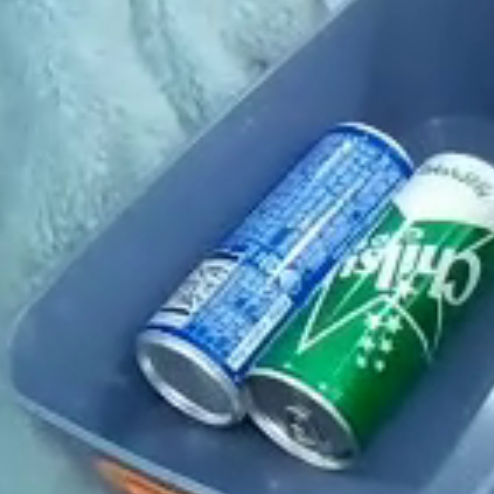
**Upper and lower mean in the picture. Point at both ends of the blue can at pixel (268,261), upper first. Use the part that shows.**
(386,134) and (155,391)

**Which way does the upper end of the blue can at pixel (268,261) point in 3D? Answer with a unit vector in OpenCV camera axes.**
x=0.58, y=-0.66, z=0.48

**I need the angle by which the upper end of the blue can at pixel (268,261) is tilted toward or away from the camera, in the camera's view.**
29 deg away

